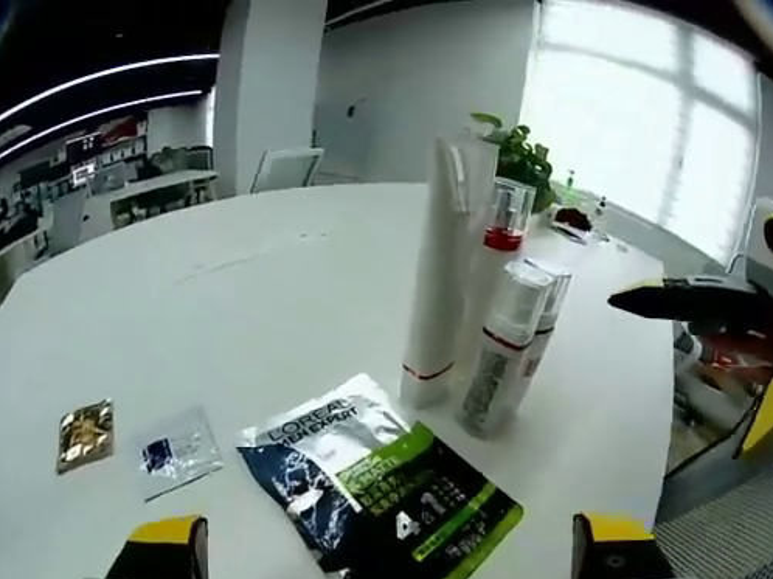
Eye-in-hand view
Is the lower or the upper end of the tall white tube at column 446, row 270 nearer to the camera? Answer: The upper end
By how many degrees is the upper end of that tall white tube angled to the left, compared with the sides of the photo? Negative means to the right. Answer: -12
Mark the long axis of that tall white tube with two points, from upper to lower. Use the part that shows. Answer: column 472, row 133 and column 416, row 407
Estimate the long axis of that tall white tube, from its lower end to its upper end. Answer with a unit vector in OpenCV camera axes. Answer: (0.11, -0.91, -0.40)
